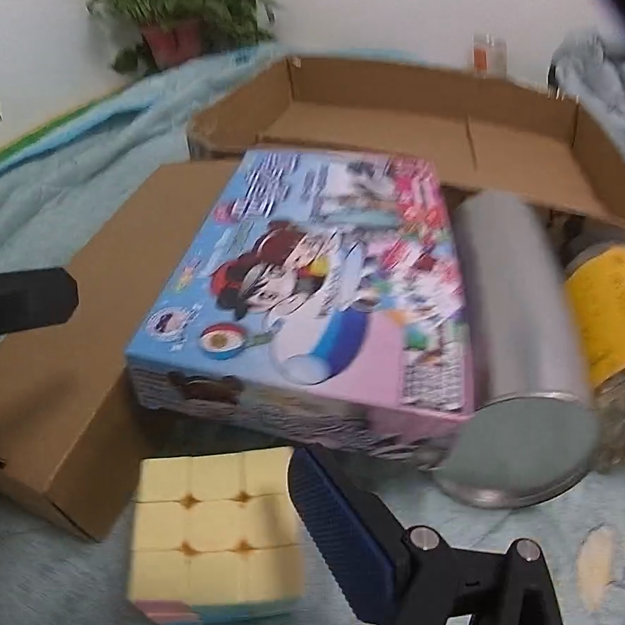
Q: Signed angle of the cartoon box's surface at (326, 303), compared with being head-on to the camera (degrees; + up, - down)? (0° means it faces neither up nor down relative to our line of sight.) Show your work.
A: Normal (right, down, forward): [0.04, -0.68, -0.74]
Result: 44
